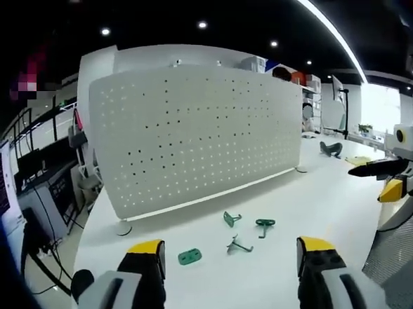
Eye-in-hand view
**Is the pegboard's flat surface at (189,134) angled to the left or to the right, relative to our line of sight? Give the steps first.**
Normal (right, down, forward): (0.38, 0.21, -0.90)
Result: Right.

